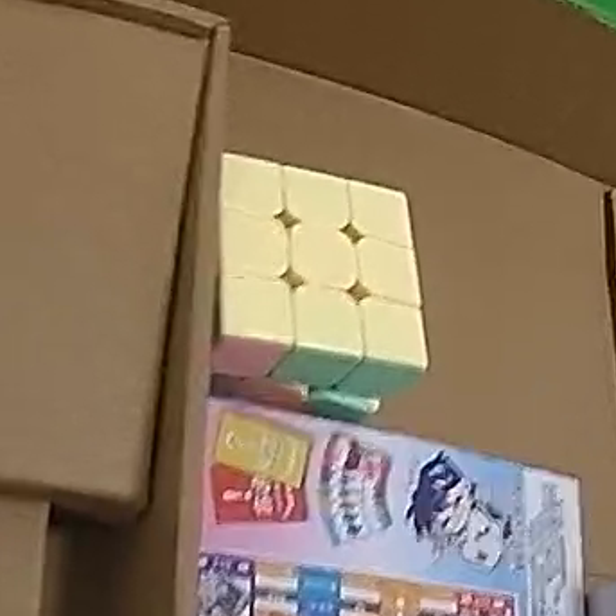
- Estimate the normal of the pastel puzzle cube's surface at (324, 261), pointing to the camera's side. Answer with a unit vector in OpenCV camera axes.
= x=0.40, y=-0.44, z=-0.80
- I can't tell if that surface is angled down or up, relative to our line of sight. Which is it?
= up
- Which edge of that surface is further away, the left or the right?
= the right edge
